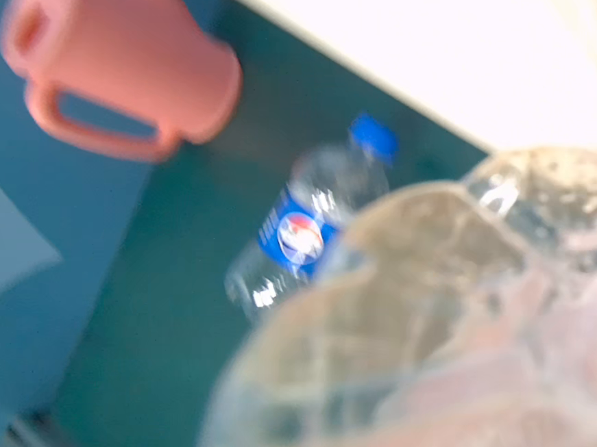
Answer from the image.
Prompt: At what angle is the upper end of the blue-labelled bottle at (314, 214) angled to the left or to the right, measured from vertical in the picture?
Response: right by 38°

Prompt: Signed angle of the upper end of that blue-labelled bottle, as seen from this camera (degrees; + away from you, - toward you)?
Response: -15

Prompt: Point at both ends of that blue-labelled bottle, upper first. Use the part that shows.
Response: (383, 125) and (237, 313)

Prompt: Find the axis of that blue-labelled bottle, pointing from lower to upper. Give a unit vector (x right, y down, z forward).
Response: [0.55, -0.79, -0.28]

